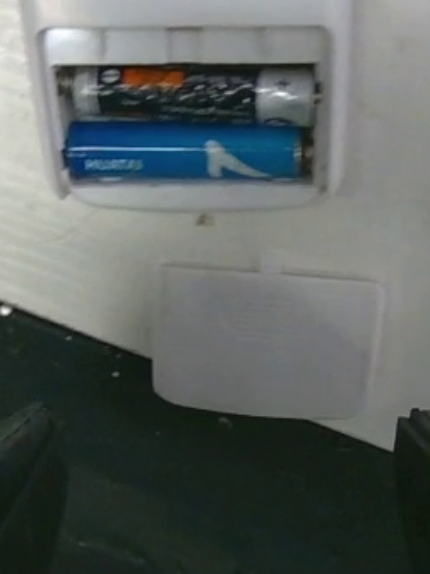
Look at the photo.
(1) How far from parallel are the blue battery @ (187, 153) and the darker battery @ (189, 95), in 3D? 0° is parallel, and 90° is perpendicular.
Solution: 3°.
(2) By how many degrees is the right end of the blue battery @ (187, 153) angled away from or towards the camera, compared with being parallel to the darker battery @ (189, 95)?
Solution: Away by 3°.
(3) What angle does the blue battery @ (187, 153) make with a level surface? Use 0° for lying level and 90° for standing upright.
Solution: 1°.
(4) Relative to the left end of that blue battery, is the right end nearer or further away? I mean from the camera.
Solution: Nearer.
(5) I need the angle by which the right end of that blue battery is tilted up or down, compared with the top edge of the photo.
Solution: 0°.
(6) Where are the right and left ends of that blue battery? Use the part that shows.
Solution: (308, 153) and (64, 152)
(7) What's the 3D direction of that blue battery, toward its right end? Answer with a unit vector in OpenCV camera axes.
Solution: x=0.99, y=0.02, z=-0.11
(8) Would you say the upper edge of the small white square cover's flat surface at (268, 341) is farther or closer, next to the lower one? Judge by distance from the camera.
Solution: Closer.
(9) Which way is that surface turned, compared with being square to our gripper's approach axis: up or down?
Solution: Up.
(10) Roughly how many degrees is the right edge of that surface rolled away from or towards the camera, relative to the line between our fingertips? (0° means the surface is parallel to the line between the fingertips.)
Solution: Towards by 1°.
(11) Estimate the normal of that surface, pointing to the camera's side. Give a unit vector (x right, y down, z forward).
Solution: x=-0.06, y=0.43, z=-0.90
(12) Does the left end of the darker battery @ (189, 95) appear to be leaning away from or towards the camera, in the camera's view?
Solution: Away.
